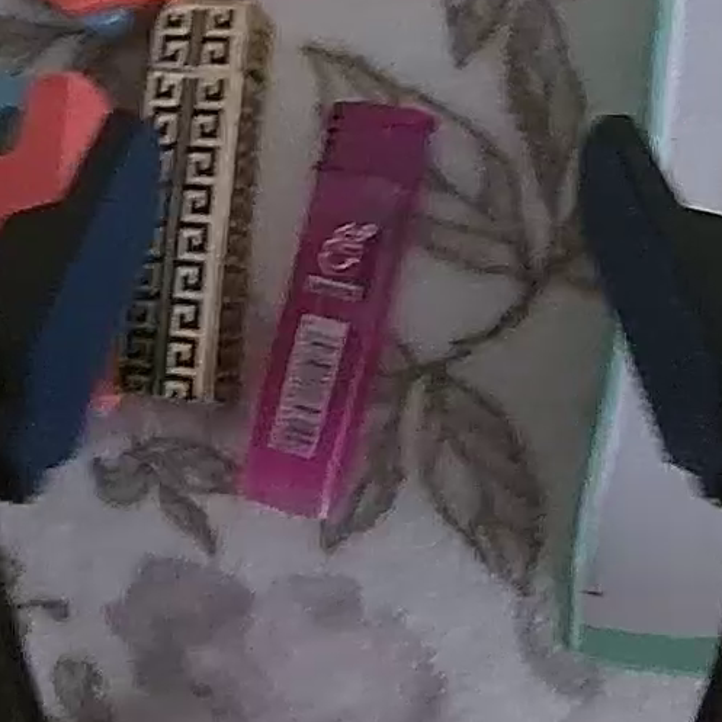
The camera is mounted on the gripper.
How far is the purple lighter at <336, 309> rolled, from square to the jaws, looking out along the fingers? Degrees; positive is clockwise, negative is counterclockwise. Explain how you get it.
Ends: upper <376, 101>; lower <293, 513>
Axis, lower to upper (right, down, forward): (0.19, -0.98, -0.06)
Fingers: (0.00, -0.71, 0.71)
Result: 14

